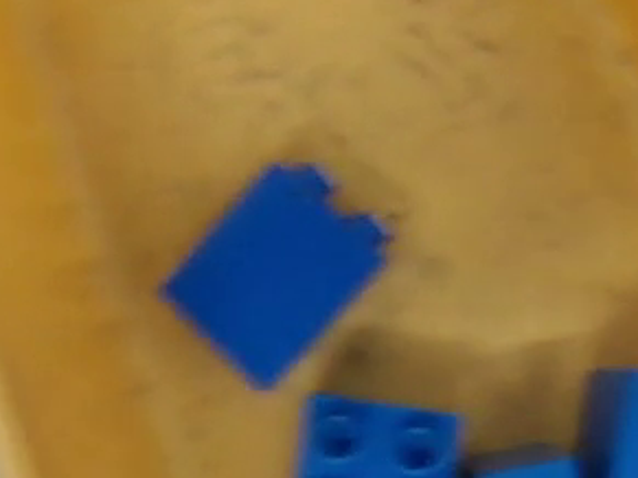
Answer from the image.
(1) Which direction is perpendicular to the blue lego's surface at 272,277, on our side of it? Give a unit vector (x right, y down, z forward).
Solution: (-0.03, -0.15, -0.99)
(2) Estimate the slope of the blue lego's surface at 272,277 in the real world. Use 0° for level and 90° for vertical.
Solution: 3 degrees.
